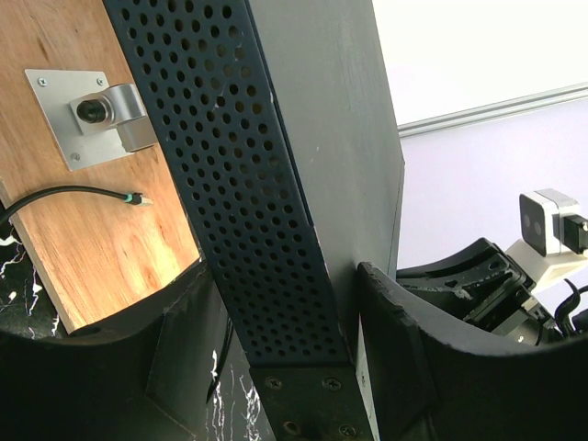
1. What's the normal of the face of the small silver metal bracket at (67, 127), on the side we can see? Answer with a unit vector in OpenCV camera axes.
x=0.93, y=-0.16, z=-0.34
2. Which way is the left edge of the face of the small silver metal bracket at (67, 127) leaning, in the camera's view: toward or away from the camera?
toward the camera
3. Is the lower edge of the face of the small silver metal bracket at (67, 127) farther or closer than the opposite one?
closer
